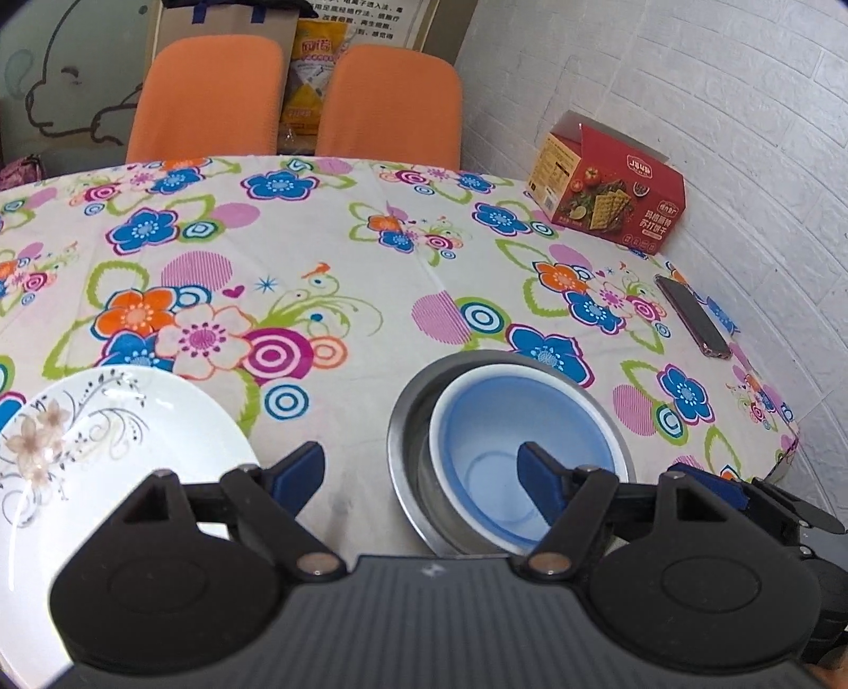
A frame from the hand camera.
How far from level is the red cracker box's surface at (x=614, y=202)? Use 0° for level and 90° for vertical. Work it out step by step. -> Normal (right, down, forward): x=0.10, y=0.71, z=-0.69
Up: x=0.26, y=-0.67, z=-0.69
Result: 89°.
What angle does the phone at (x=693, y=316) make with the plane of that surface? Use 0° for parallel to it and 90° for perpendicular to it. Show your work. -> Ends: lower (x=724, y=362); upper (x=660, y=272)
Axis, upper to lower (right, down, forward): x=0.12, y=0.73, z=-0.68
Other normal: x=0.10, y=0.71, z=-0.69
Result: 88°.
